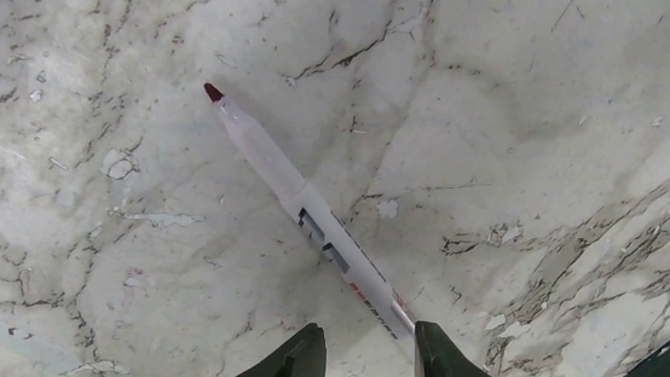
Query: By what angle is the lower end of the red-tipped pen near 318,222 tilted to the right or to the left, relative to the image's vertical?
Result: Right by 40°
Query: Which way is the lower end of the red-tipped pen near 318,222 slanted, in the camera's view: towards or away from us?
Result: Away
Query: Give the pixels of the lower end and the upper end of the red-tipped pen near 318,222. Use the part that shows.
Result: 420,345 and 205,84
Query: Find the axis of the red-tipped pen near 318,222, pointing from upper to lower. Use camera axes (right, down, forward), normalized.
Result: [0.59, 0.76, 0.27]
